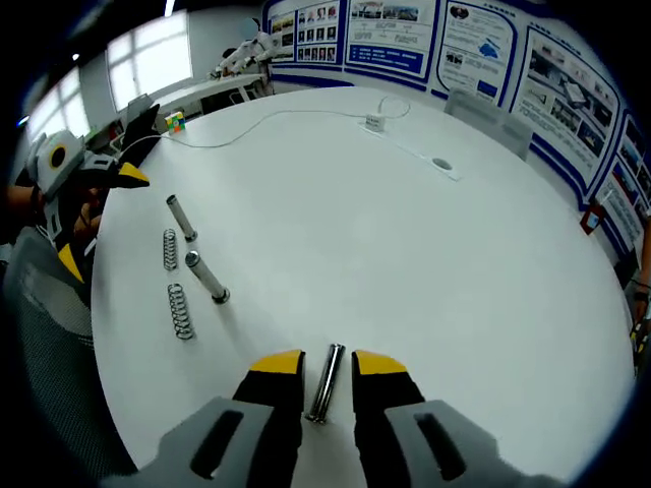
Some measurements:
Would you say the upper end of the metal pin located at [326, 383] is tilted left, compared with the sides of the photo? No
